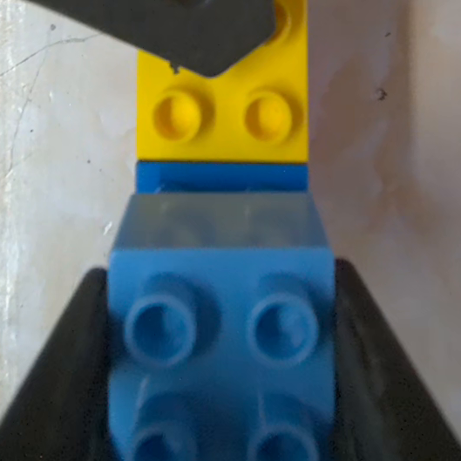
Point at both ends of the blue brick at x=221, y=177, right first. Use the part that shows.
x=307, y=178 and x=135, y=176
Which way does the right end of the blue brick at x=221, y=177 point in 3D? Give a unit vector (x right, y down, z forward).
(1.00, 0.01, 0.00)
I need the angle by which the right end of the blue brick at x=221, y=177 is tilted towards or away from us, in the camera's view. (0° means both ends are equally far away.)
1 degree towards us
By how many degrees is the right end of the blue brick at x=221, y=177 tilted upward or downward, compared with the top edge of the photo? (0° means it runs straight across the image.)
1 degree downward
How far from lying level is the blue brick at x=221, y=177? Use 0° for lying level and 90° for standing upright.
3 degrees
